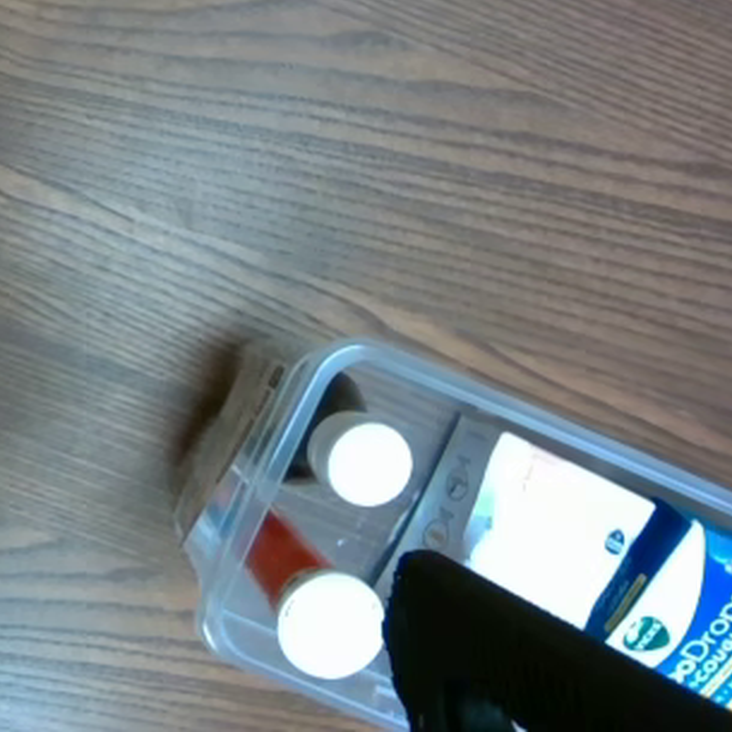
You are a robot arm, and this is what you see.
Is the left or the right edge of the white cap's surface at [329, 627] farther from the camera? Right
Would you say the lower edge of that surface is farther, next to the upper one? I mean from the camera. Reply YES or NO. YES
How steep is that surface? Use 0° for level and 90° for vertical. 6 degrees
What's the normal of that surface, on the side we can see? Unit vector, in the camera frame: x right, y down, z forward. [0.34, 0.18, -0.92]
